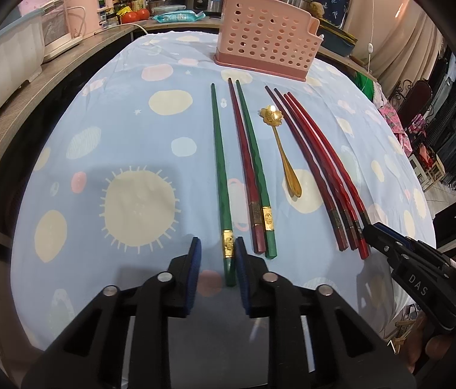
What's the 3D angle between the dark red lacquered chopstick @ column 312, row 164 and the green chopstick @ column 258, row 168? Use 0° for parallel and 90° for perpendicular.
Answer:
7 degrees
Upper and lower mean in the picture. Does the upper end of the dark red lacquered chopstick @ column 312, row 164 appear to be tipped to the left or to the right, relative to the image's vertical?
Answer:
left
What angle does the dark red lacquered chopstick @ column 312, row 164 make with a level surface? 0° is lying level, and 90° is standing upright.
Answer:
1 degree
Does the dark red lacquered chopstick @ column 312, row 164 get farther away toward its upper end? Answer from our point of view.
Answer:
yes
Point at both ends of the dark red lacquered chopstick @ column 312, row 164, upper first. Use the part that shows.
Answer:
column 266, row 86 and column 344, row 250
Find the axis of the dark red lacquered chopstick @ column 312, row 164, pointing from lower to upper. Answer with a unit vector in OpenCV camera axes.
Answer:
[-0.19, -0.88, 0.43]
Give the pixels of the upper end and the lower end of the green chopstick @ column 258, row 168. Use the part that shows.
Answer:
column 236, row 80 and column 273, row 258
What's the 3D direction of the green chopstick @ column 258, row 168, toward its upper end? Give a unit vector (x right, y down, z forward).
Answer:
[-0.07, -0.89, 0.46]
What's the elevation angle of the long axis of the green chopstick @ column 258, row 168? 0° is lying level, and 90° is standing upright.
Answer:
1 degree
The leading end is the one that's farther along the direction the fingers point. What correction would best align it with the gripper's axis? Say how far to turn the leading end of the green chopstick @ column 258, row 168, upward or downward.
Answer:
turn it down by 47 degrees
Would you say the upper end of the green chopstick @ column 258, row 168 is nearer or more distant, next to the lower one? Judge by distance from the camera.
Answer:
more distant
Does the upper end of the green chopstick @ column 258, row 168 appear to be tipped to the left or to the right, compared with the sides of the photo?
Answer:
left
